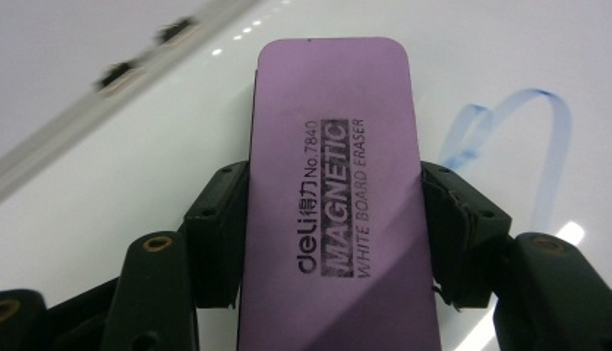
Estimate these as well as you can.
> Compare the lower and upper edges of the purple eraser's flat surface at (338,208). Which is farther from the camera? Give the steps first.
Normal (right, down, forward): [-0.03, -0.31, -0.95]
Result: Upper.
